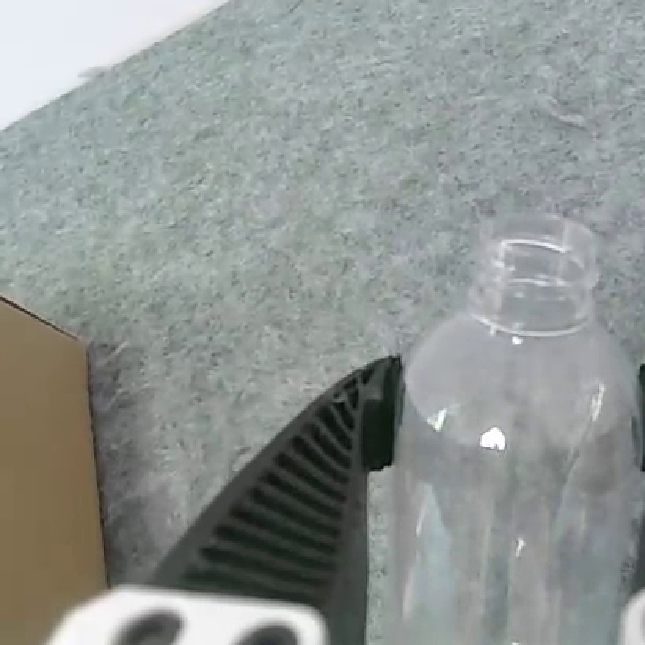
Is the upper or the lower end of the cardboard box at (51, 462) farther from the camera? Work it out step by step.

Ends: upper (48, 296); lower (57, 640)
Axis, lower to upper (right, down, forward): x=-0.23, y=-0.75, z=0.62
Result: Upper

